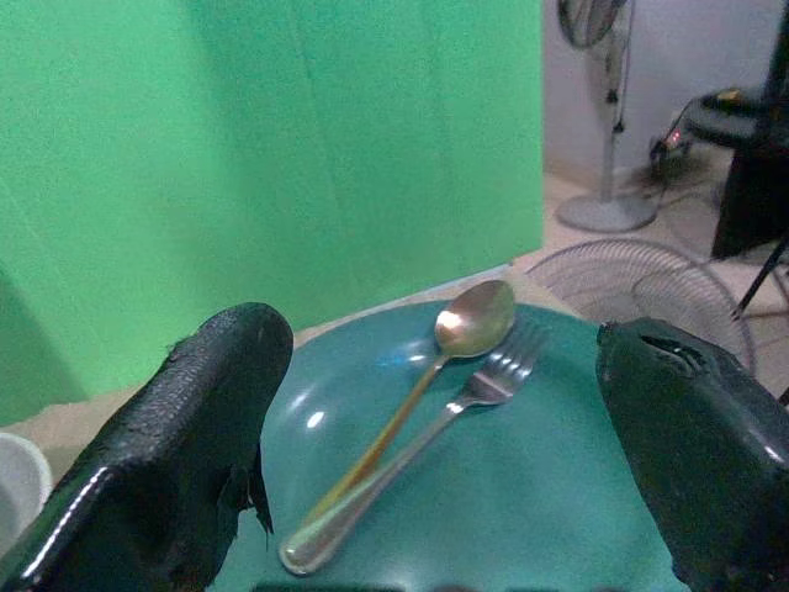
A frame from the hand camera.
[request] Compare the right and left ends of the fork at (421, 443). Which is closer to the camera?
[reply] left
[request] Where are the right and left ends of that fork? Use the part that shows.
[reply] (545, 331) and (284, 567)
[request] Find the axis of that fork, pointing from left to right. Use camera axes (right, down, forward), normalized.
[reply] x=0.73, y=-0.50, z=0.46
